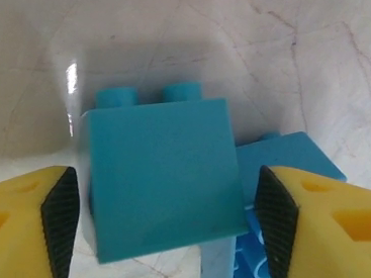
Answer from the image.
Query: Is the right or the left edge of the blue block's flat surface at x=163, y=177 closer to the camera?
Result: Left
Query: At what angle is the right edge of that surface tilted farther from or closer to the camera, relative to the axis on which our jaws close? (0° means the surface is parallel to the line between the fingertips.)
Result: 15 degrees farther
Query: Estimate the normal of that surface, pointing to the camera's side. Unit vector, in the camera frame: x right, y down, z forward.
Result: x=0.30, y=-0.09, z=-0.95
